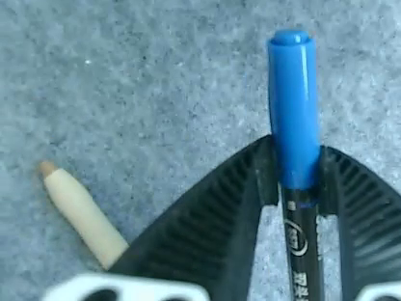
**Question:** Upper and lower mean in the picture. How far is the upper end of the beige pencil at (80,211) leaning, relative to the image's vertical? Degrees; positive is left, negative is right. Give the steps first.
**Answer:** Ends: upper (41,162); lower (118,259)
Result: 38

